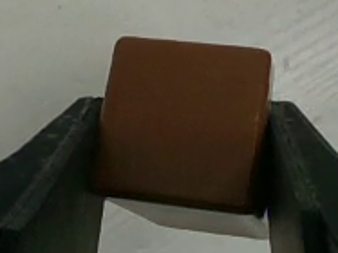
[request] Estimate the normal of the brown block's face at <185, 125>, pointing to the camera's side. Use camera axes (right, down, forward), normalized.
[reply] [-0.17, -0.12, -0.98]
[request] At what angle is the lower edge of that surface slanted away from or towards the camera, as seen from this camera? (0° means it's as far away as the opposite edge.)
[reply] Towards the camera by 7 degrees
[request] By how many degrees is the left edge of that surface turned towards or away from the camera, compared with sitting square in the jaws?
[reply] Away from the camera by 7 degrees
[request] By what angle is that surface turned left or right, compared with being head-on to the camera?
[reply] Left by 9 degrees
